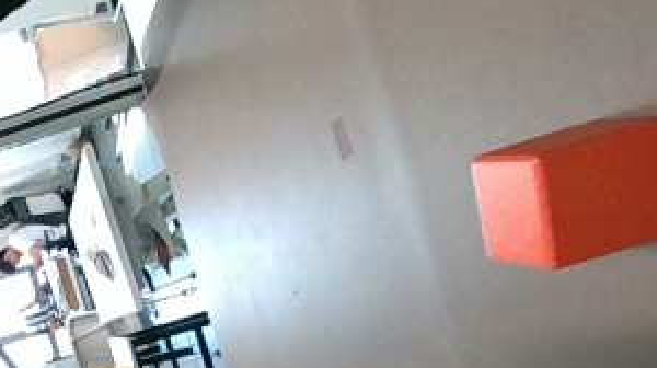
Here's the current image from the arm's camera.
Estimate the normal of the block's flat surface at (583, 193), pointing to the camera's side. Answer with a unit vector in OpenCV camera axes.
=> [0.32, 0.01, -0.95]
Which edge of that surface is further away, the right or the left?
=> right
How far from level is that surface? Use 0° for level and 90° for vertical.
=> 88°
